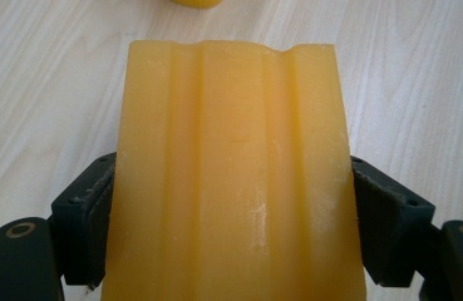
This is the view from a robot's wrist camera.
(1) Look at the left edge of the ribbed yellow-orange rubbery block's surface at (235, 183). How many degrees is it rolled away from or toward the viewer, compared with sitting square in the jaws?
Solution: 0 deg
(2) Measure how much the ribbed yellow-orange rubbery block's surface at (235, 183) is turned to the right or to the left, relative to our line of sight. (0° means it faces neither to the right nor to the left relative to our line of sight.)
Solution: 6 deg right
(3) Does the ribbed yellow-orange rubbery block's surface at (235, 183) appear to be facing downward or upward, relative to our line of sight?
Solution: up
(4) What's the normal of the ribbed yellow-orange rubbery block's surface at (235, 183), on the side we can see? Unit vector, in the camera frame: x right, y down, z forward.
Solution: (0.10, -0.26, -0.96)
